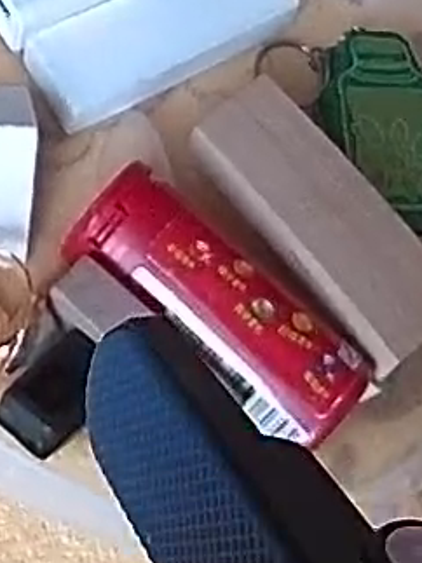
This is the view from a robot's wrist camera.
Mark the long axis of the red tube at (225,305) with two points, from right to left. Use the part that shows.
(350,418) and (96,193)

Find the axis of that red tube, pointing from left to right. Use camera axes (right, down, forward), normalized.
[0.76, 0.65, -0.01]

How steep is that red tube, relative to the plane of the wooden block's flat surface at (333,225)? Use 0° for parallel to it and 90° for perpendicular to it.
7°.

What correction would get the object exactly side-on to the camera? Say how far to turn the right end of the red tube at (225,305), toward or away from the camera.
Turn it toward the camera by 1°.

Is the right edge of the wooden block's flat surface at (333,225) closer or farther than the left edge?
Farther.

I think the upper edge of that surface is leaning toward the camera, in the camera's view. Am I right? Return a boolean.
False

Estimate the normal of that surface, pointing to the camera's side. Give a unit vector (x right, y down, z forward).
[0.17, -0.39, -0.90]

